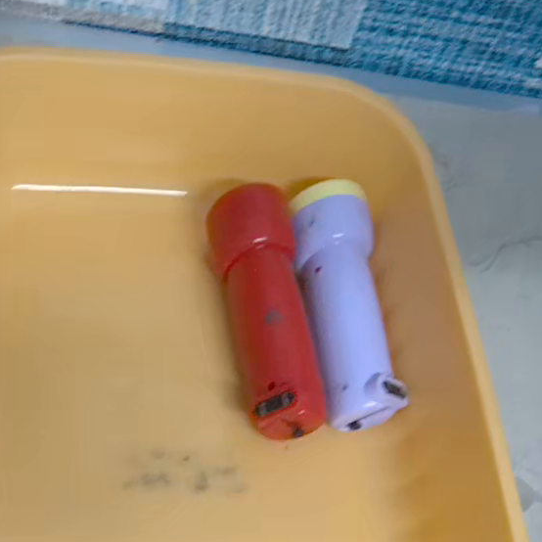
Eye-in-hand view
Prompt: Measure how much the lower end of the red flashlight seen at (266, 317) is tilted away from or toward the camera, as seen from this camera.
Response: Toward the camera by 28°.

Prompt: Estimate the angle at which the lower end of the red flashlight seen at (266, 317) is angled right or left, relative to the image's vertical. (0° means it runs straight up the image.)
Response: Right by 12°.

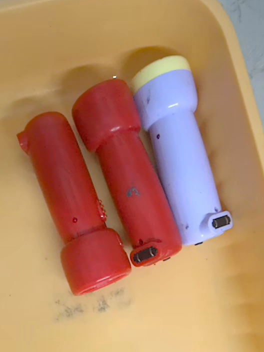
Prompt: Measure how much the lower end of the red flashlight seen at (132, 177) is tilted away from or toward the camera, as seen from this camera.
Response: Toward the camera by 10°.

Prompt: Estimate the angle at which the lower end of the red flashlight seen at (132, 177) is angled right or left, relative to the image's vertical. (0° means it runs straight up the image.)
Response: Right by 22°.

